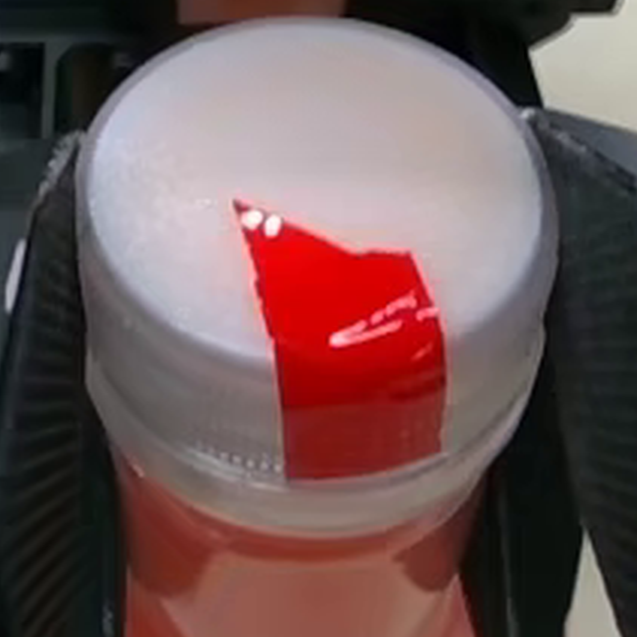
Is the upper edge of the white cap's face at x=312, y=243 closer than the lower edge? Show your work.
Normal (right, down, forward): [0.08, -0.61, -0.79]
Result: No.
